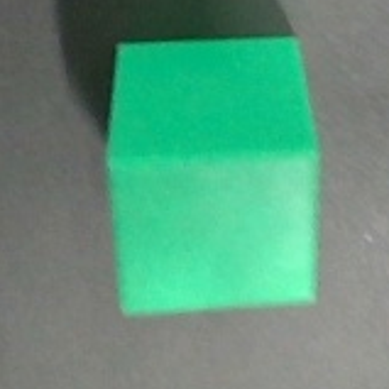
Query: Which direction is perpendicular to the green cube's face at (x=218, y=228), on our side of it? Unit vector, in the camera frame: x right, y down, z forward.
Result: (0.01, 0.63, -0.78)
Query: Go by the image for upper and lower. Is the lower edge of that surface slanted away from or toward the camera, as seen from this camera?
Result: Away from the camera
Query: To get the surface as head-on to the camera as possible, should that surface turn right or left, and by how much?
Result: Turn it left by 3 degrees
